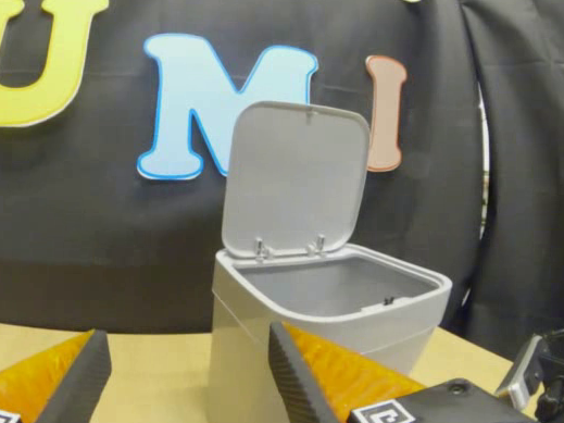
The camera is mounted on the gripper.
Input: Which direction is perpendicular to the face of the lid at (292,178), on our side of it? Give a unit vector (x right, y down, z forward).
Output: (0.46, 0.26, -0.85)
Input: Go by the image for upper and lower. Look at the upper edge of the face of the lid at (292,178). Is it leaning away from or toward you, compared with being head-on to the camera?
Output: toward
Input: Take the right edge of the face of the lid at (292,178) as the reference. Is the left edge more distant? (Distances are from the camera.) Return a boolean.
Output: false
